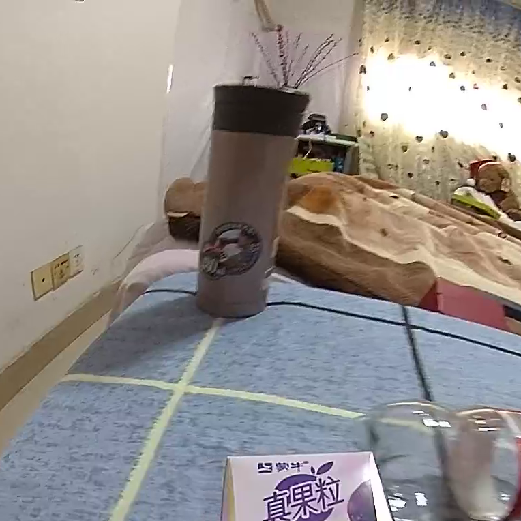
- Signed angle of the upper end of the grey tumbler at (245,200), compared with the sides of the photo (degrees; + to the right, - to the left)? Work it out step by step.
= Ends: upper (267,85); lower (229,319)
Result: 9
